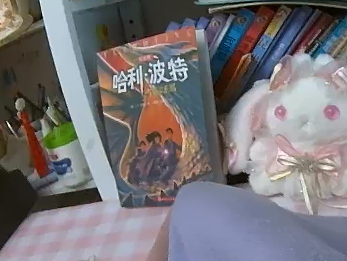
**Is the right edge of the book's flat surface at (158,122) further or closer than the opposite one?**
Closer.

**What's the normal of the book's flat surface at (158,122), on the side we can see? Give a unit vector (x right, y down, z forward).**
x=-0.50, y=0.16, z=-0.85

